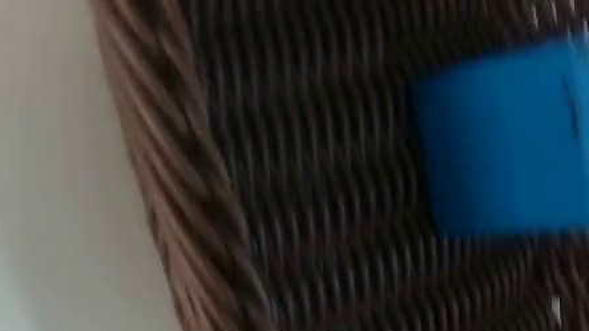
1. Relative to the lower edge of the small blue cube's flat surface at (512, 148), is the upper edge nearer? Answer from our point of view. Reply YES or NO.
YES
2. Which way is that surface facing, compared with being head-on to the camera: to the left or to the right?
left
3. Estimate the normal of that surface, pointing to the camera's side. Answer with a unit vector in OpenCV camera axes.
x=-0.73, y=0.19, z=-0.66
